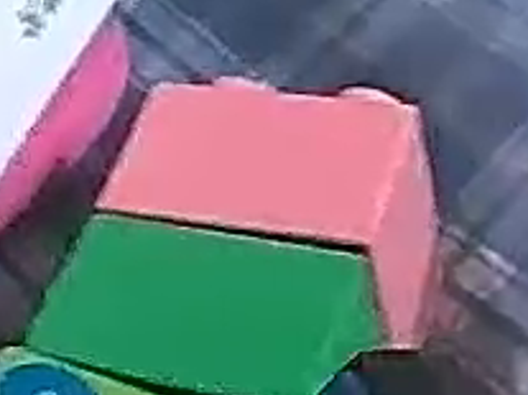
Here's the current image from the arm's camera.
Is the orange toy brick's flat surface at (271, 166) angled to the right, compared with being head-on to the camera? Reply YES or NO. NO
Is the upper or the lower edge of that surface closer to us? lower
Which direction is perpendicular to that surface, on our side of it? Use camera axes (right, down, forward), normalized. x=-0.15, y=-0.65, z=-0.74
